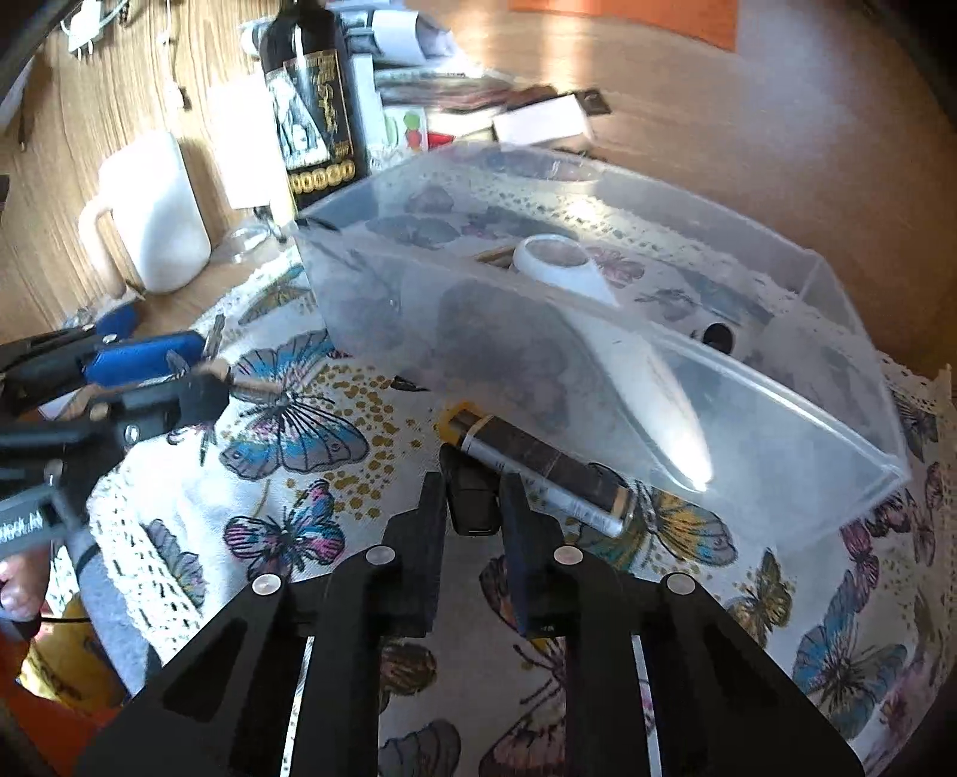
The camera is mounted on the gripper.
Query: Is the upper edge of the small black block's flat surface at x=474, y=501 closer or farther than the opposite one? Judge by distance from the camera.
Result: farther
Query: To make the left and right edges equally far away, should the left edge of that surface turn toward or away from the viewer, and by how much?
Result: 0°
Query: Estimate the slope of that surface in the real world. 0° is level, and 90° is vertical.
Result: 3°
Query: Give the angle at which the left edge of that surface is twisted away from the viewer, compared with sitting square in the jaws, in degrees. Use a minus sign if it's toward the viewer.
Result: 1
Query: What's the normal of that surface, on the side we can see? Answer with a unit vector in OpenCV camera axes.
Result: (0.01, -0.67, -0.74)
